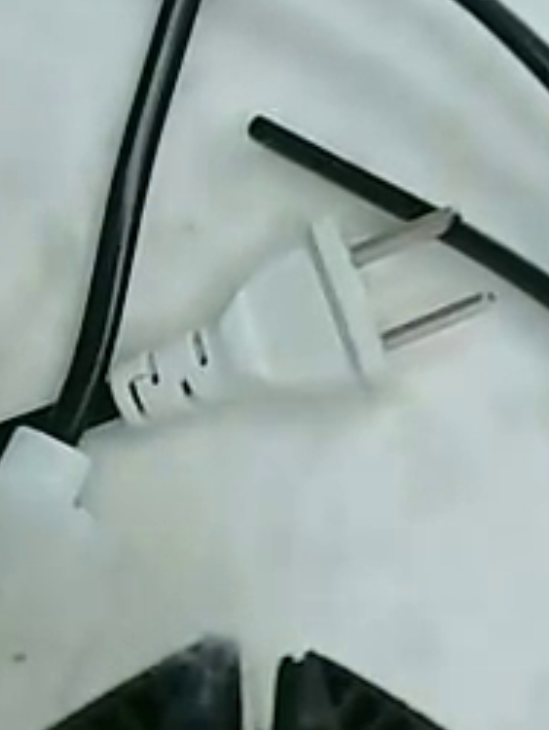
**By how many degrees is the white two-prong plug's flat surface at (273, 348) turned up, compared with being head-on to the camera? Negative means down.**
7

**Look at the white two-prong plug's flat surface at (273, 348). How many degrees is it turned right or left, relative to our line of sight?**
left by 19°

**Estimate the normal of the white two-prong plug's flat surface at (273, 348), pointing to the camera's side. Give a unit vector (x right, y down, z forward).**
(-0.32, -0.10, -0.94)

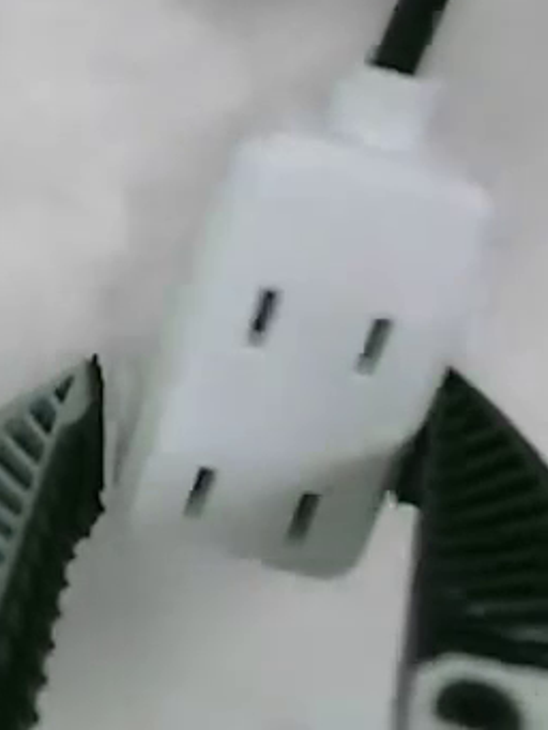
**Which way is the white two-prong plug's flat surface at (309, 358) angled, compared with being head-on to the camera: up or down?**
down

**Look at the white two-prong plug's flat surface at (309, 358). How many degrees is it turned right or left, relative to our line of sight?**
right by 6°

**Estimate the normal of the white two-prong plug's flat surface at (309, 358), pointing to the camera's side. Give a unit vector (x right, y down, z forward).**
(0.06, 0.44, -0.90)

